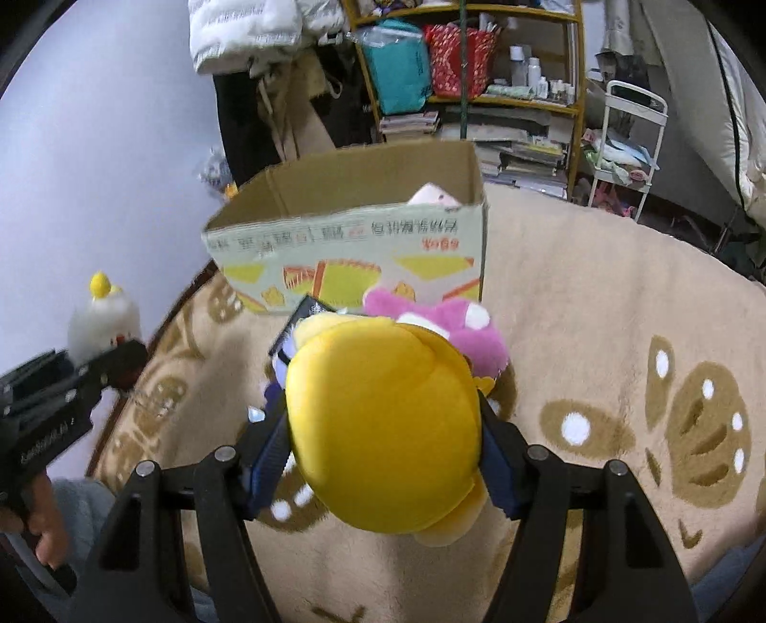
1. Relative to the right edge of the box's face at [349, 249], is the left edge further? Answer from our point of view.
yes
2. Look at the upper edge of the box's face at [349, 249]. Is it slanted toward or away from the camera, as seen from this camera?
toward
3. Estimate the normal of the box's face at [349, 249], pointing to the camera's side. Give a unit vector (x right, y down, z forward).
x=-0.18, y=0.79, z=-0.59
